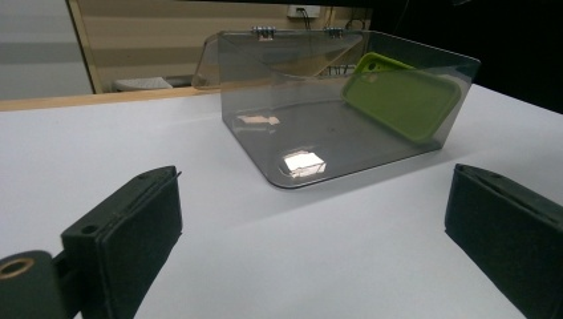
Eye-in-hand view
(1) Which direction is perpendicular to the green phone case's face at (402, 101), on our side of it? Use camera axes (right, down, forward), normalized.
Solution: [0.46, 0.51, -0.73]
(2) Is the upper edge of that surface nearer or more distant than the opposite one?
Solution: nearer
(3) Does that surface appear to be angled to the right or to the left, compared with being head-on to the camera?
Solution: right
